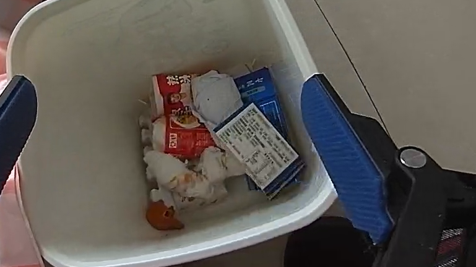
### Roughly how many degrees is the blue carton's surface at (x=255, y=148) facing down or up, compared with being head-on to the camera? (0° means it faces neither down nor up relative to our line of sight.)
down by 7 deg

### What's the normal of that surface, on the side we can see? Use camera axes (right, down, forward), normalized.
x=0.06, y=0.09, z=-0.99

